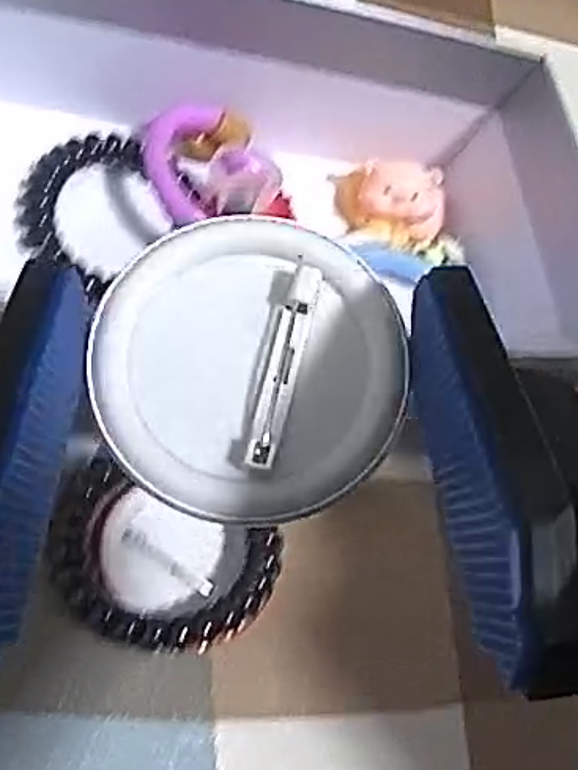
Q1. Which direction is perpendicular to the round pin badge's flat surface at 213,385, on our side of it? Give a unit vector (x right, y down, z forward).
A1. [0.08, -0.18, -0.98]

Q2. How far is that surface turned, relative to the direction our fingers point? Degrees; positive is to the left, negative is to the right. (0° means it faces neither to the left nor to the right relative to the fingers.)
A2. -1

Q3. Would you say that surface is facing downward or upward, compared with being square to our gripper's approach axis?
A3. Up

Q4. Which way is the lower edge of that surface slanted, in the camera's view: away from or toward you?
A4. Toward

